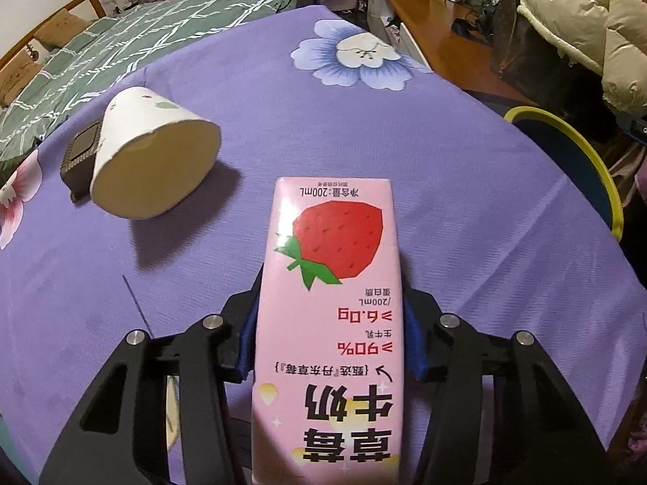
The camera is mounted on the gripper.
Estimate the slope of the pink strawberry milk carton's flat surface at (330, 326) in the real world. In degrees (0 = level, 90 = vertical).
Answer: 0 deg
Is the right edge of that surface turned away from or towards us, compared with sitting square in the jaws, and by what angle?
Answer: 2 deg towards
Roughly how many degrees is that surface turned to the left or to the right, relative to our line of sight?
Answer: 0 deg
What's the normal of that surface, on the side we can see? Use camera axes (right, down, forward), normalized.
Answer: [-0.03, -0.40, -0.92]
